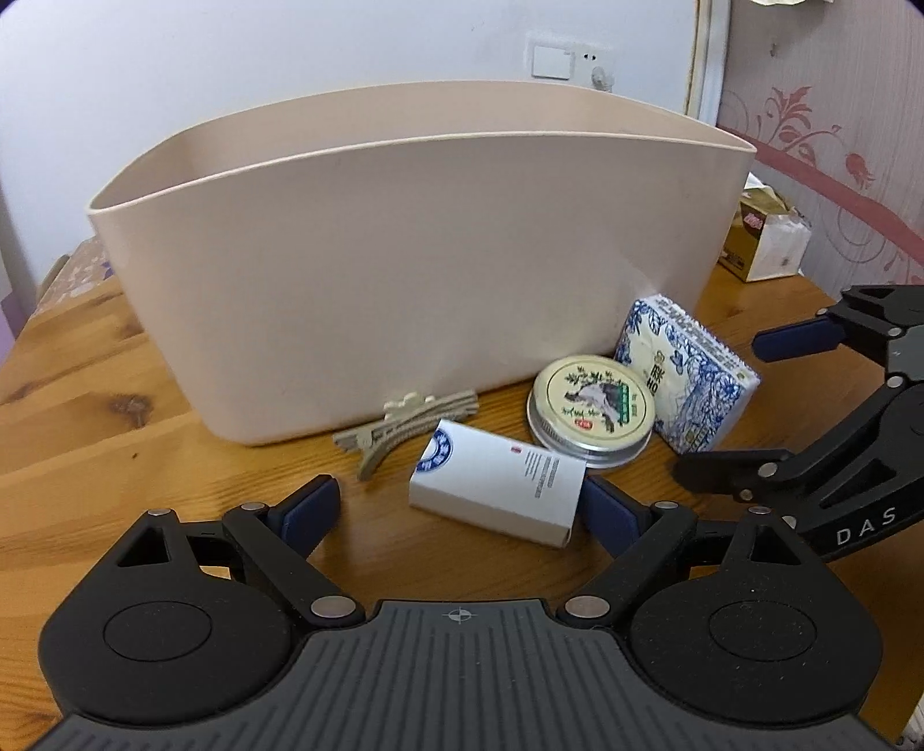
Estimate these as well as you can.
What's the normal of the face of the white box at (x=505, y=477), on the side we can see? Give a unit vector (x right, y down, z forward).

x=-0.07, y=-0.59, z=-0.81

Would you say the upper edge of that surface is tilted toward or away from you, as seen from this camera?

Away from me

